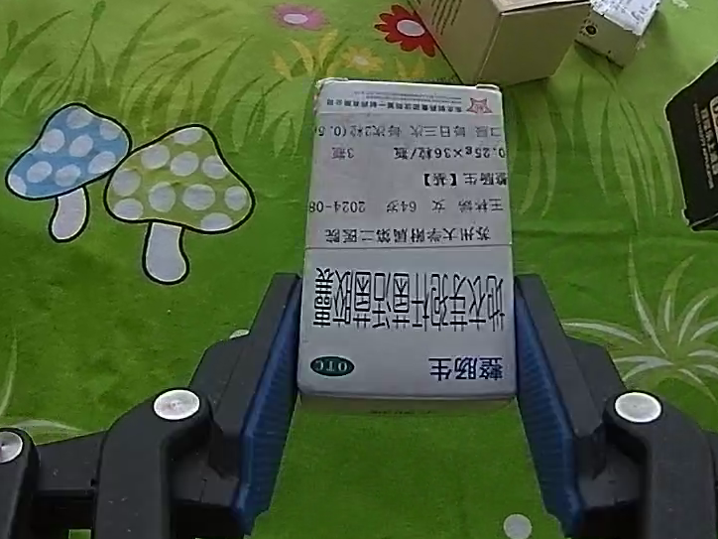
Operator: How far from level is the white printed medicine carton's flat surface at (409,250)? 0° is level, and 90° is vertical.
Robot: 11 degrees
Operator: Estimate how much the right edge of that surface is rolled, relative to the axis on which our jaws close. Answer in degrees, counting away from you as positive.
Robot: 4
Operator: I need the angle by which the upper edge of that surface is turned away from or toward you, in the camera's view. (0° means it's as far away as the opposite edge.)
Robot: Away by 17 degrees
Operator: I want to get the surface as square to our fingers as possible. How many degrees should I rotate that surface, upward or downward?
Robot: Turn it down by 44 degrees
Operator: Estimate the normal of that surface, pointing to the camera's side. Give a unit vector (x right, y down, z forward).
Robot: (0.02, -0.26, -0.97)
